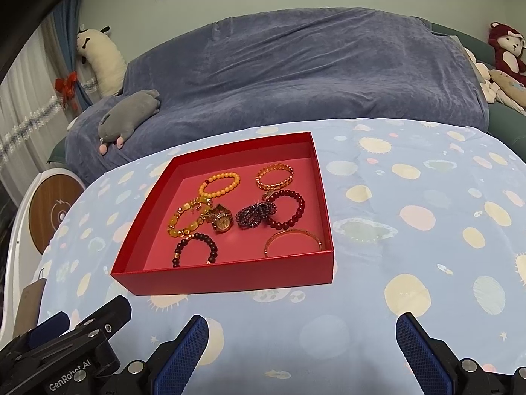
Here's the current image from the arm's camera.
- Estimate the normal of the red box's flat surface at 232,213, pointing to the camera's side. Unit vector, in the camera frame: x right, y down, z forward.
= x=-0.20, y=-0.77, z=-0.61
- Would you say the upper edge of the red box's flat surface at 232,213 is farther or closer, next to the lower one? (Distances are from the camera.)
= Farther.
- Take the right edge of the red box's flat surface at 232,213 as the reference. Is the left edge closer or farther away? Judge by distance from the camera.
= Farther away.
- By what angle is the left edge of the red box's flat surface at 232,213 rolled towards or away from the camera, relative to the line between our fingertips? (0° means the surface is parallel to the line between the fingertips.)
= 5° away.
